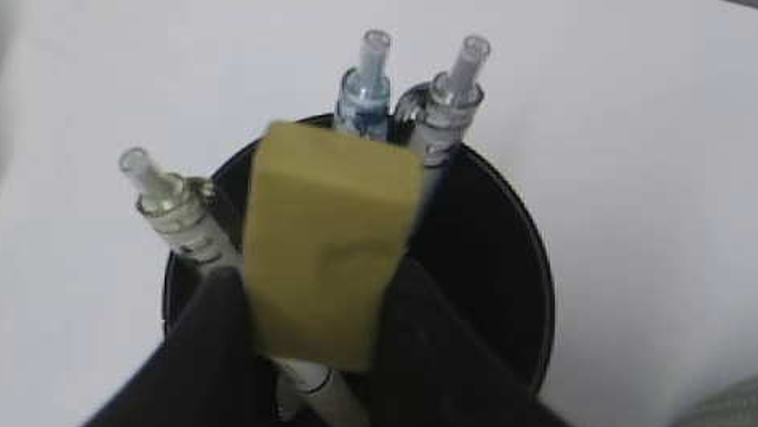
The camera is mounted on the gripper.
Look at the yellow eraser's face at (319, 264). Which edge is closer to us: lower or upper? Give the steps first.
Normal (right, down, forward): (0.01, 0.60, -0.80)
Result: upper
